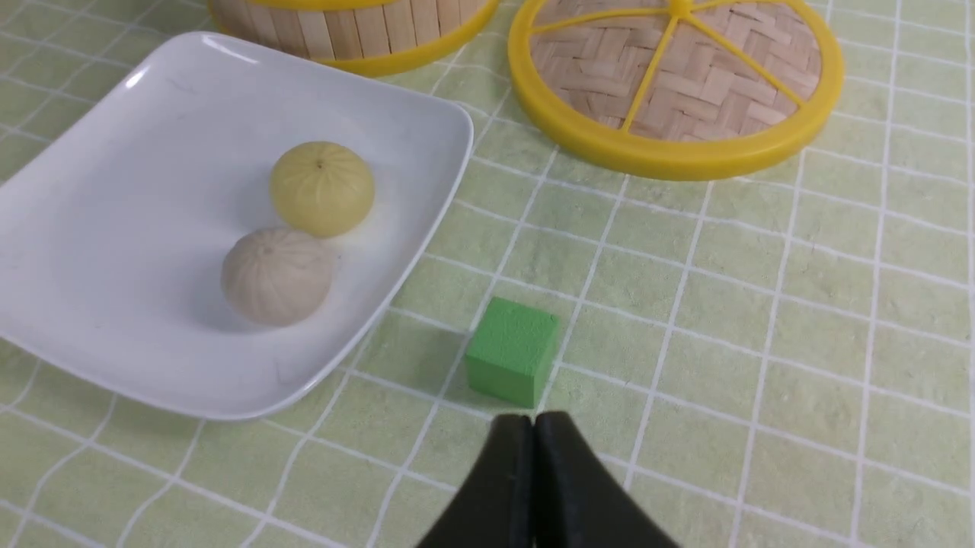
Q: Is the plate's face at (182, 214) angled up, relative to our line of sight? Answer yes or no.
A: yes
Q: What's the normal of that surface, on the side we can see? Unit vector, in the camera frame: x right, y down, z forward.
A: (-0.02, -0.58, -0.81)
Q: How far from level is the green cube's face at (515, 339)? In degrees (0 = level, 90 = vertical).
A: 1°
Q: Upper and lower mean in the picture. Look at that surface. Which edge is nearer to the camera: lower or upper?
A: the lower edge
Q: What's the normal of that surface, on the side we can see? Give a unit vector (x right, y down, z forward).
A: (-0.03, -0.58, -0.81)
